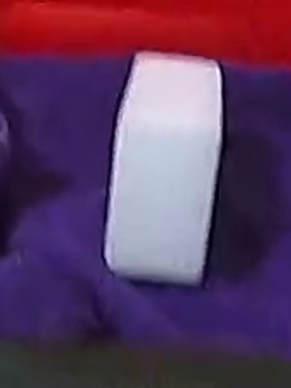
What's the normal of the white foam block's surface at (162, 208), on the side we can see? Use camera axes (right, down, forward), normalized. (-0.03, 0.35, -0.94)
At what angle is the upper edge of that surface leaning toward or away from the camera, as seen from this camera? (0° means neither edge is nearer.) 21 degrees toward
